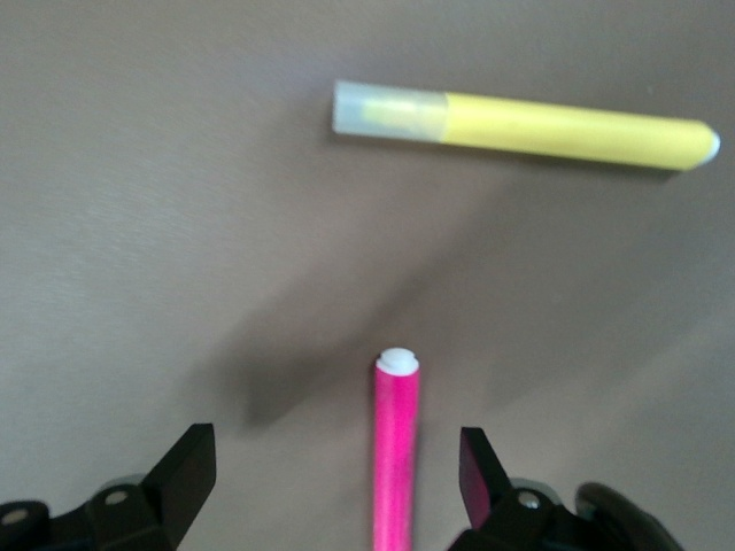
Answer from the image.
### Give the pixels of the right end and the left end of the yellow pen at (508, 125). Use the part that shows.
(718, 150) and (333, 106)

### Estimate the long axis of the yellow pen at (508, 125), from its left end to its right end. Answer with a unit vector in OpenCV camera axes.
x=0.99, y=0.07, z=0.10

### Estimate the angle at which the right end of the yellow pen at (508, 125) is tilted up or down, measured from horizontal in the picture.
down by 7 degrees

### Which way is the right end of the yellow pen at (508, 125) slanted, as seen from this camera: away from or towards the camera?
away

